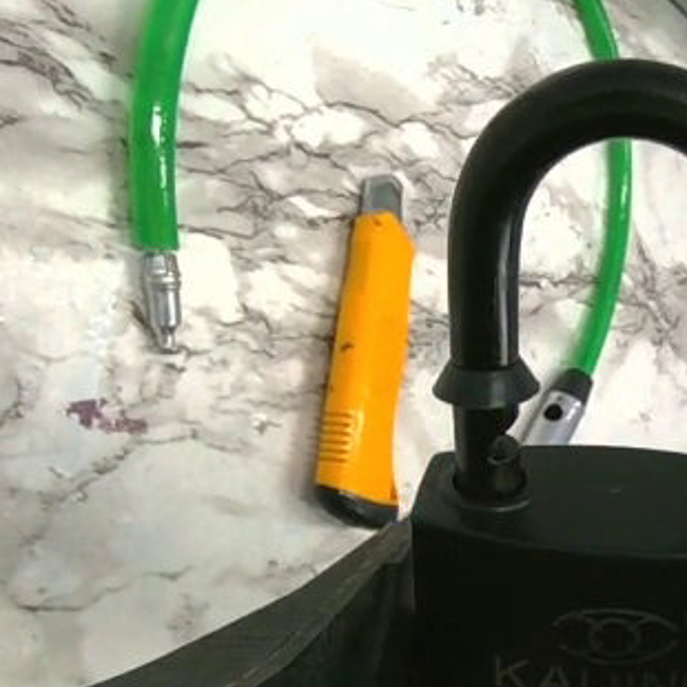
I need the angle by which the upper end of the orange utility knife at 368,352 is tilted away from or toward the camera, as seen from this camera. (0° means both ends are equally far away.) away from the camera by 7 degrees
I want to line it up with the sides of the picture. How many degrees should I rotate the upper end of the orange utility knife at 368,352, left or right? turn it left by 7 degrees
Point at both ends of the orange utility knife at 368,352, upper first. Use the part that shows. 389,176 and 348,525
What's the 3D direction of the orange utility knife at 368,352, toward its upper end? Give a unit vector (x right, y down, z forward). [0.12, -0.98, 0.13]
